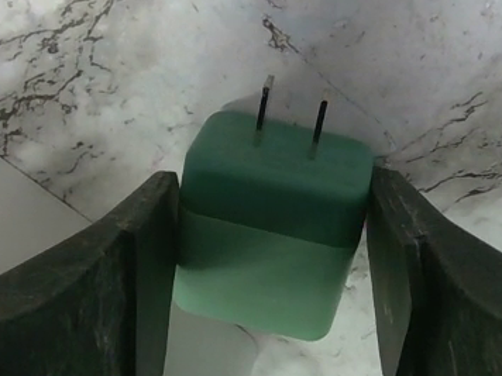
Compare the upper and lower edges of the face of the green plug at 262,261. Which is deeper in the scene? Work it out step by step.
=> Normal (right, down, forward): (-0.15, 0.57, -0.81)
Result: the lower edge
